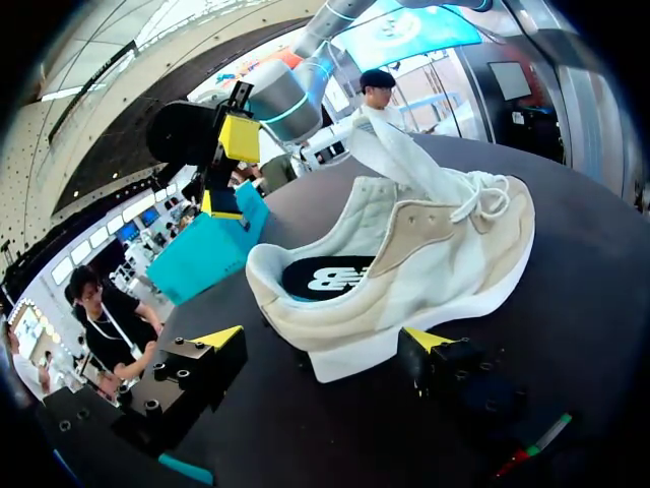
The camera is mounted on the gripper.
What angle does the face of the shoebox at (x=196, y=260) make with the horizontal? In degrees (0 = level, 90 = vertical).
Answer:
89°
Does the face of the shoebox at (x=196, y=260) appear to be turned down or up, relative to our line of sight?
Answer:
down
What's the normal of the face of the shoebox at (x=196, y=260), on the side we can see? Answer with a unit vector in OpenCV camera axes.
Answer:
x=0.13, y=0.49, z=-0.86
